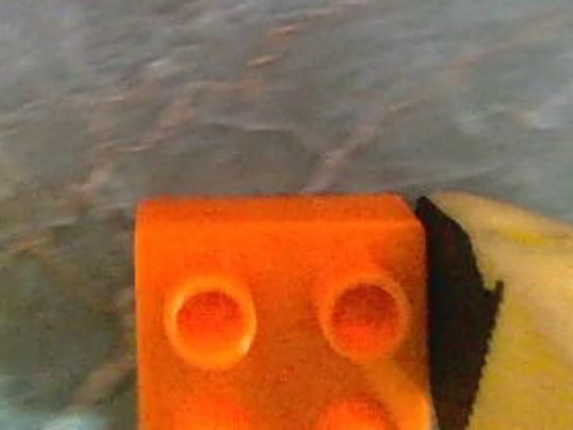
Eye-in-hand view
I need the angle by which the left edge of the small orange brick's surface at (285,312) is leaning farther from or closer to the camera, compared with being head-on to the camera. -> 4° closer to the camera
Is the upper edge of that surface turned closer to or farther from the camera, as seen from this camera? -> Closer to the camera
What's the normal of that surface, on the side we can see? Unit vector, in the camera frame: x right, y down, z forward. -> x=0.08, y=0.24, z=-0.97
